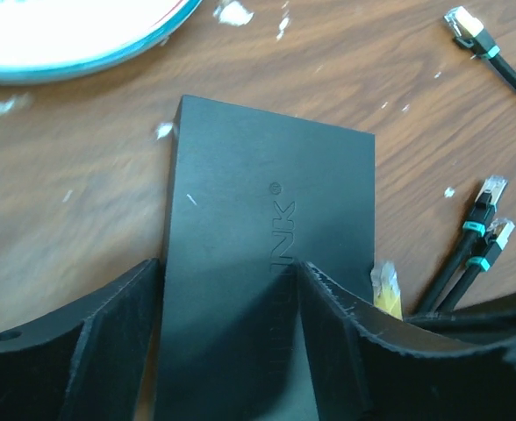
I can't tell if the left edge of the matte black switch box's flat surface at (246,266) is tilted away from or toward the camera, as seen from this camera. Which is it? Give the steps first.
Normal (right, down, forward): x=0.35, y=-0.15, z=-0.93
Result: toward
